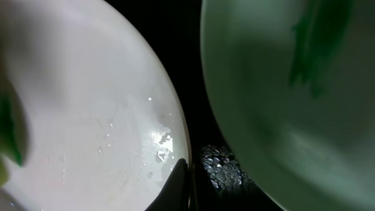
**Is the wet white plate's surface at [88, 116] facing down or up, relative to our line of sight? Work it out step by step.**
Normal (right, down, forward): x=-0.22, y=0.18, z=-0.96
Result: down

